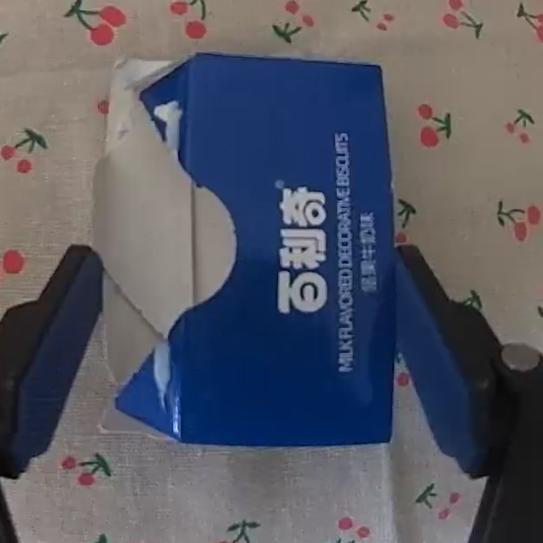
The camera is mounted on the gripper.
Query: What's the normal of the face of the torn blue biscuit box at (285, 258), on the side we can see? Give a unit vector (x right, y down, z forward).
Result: (0.13, -0.05, -0.99)
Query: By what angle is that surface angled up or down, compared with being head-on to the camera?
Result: 5 degrees up
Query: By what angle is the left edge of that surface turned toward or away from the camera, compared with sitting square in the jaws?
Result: 3 degrees toward the camera
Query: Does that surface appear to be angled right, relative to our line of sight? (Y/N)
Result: Y
